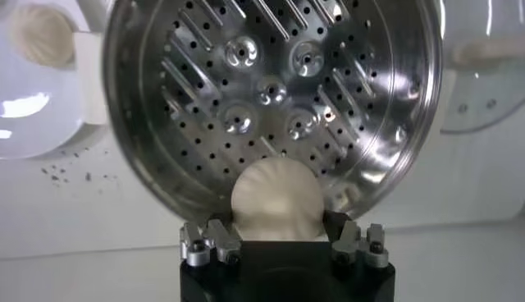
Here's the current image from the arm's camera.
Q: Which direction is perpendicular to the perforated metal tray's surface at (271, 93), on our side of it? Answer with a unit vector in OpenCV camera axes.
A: x=0.05, y=0.32, z=-0.95
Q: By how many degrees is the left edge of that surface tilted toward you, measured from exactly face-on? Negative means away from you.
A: 5
